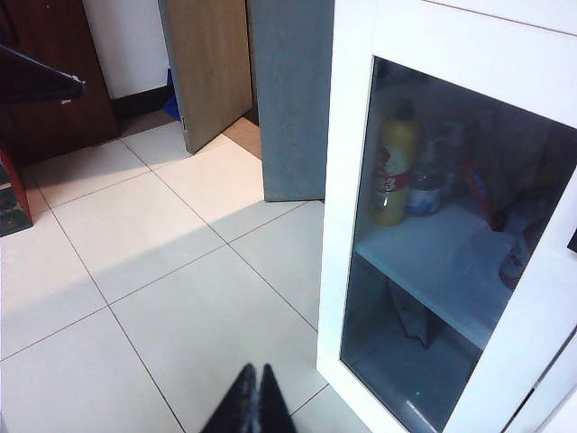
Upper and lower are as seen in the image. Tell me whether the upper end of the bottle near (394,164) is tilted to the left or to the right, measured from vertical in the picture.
right
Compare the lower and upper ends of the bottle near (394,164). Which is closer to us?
upper
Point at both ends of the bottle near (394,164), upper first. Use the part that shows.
(407,100) and (383,224)
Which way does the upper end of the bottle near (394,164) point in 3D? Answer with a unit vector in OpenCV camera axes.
x=-0.02, y=-0.72, z=-0.70
